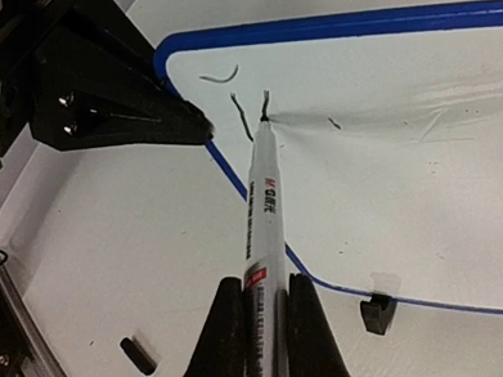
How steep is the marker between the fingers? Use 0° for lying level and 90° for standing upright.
26°
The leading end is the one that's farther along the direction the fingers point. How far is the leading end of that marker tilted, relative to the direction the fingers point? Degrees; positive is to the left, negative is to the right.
0
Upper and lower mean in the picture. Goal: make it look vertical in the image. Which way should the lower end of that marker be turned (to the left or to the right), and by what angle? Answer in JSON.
{"turn": "none", "degrees": 0}
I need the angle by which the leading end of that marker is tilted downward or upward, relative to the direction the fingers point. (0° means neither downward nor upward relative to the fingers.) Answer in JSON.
{"direction": "down", "degrees": 5}
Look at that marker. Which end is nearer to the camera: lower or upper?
the lower end
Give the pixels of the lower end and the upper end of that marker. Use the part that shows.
<266, 376> and <264, 93>
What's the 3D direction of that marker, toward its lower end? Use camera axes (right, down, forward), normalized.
[-0.02, 0.60, -0.80]
